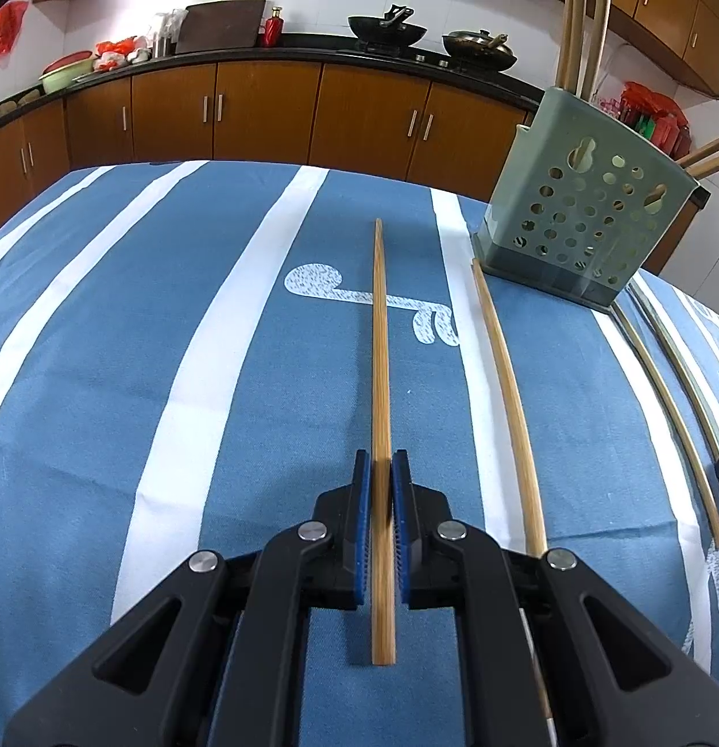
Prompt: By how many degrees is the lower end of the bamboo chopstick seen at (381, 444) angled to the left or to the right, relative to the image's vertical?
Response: 1 deg right

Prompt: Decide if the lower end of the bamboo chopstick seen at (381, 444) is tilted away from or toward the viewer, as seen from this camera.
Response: toward

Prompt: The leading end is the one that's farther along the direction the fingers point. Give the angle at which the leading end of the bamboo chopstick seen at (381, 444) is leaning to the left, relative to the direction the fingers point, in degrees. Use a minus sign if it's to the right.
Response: 0

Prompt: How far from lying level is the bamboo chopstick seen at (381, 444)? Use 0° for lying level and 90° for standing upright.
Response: 1 deg

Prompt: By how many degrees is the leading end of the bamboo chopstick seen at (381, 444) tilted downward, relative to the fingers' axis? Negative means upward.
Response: -34

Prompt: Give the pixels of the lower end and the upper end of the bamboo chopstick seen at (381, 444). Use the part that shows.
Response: (383, 665) and (379, 219)

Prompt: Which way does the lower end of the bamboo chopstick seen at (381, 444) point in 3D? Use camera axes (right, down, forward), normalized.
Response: (-0.03, 0.76, -0.64)

